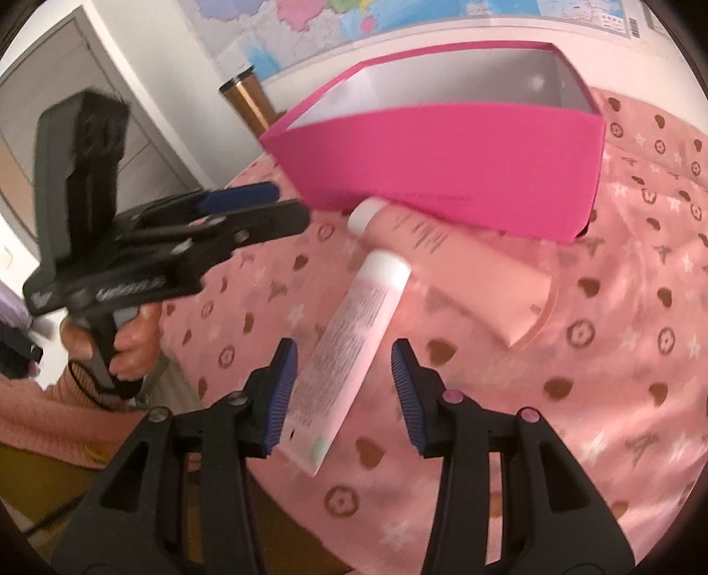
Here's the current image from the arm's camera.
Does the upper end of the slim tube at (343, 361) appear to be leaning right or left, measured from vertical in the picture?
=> right
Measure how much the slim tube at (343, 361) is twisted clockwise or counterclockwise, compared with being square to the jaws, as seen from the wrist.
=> clockwise by 28 degrees
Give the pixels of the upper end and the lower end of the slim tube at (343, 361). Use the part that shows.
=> (393, 253) and (289, 466)
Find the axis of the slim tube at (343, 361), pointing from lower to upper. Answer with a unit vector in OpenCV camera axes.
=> x=0.42, y=-0.89, z=0.19
